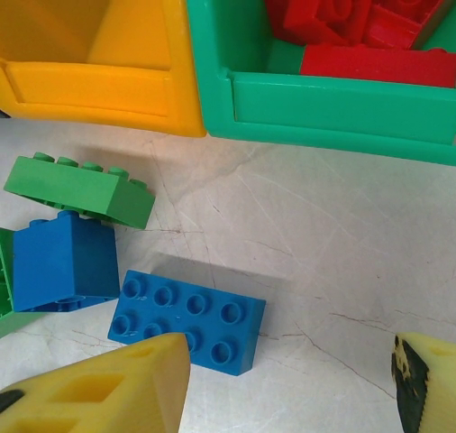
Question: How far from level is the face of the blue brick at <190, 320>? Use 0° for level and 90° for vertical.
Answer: 3 degrees

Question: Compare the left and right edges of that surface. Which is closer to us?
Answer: Right

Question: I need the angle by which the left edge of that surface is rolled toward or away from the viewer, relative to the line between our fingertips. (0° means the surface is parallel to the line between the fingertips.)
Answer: Away by 10 degrees

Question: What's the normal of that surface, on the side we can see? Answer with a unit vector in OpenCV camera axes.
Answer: x=-0.33, y=-0.30, z=-0.89

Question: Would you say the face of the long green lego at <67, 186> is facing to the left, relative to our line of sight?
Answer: Yes

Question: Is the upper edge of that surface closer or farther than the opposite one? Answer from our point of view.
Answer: Farther

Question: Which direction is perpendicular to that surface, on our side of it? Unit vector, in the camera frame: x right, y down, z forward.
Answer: x=-0.35, y=-0.22, z=-0.91

